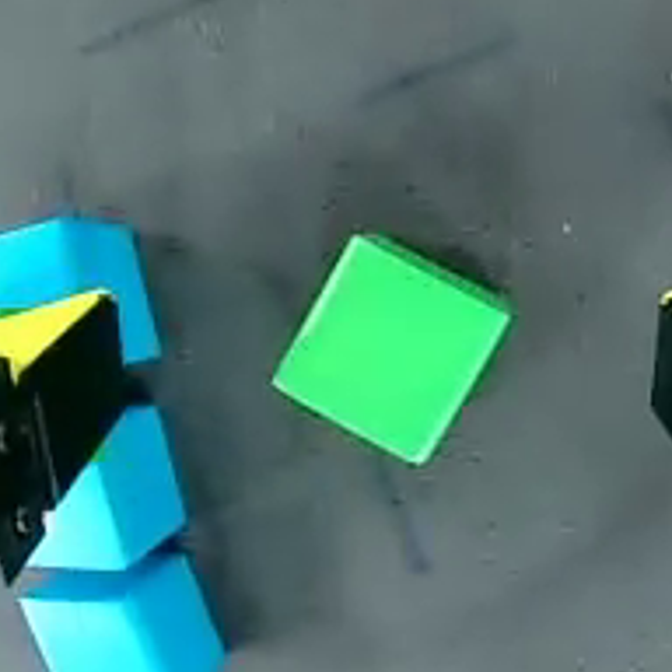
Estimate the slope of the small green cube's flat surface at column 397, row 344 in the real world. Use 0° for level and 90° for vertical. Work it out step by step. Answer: Normal (right, down, forward): [-0.21, 0.13, -0.97]
Up: [-0.23, 0.11, -0.97]
Result: 1 degree
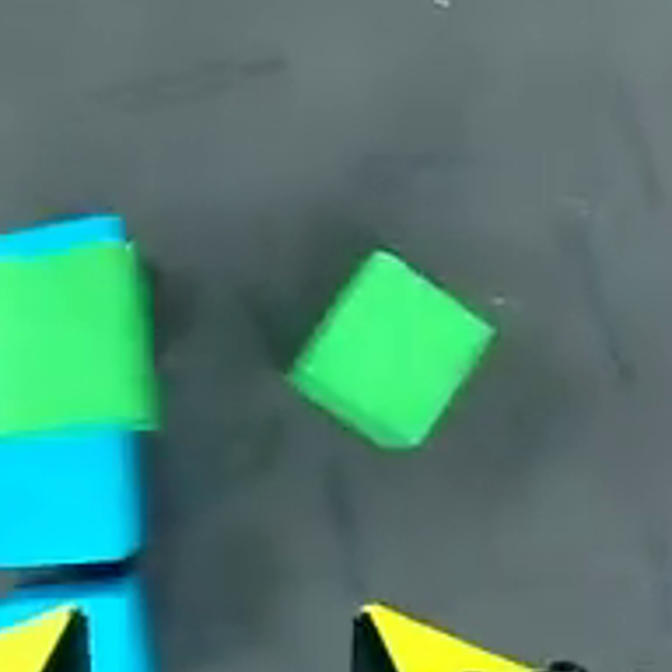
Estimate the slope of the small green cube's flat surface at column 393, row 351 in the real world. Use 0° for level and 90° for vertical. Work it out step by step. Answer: Normal (right, down, forward): [0.14, -0.16, -0.98]
Up: [0.14, -0.19, -0.97]
Result: 1 degree
